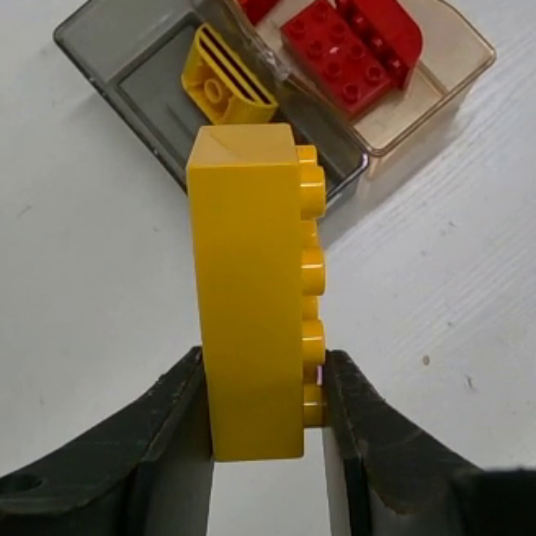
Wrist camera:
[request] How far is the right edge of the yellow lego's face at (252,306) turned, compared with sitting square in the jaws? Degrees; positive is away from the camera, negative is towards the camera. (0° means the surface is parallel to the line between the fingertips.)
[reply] -1
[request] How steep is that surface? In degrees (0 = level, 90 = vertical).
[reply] 29 degrees
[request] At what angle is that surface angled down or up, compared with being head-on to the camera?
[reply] down by 26 degrees
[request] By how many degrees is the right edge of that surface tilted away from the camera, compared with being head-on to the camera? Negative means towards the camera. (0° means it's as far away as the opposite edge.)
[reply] -4
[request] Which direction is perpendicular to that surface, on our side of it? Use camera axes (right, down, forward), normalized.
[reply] x=-0.05, y=0.39, z=-0.92
